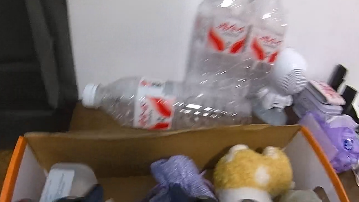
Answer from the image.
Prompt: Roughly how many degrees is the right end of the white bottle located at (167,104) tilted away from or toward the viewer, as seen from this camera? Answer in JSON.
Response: {"direction": "none", "degrees": 0}

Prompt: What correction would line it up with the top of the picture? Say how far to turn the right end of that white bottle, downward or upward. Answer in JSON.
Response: {"turn": "up", "degrees": 5}

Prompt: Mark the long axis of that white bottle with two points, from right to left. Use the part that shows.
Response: (251,114) and (82,99)

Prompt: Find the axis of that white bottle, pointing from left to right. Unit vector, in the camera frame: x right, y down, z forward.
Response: [0.99, 0.09, 0.05]

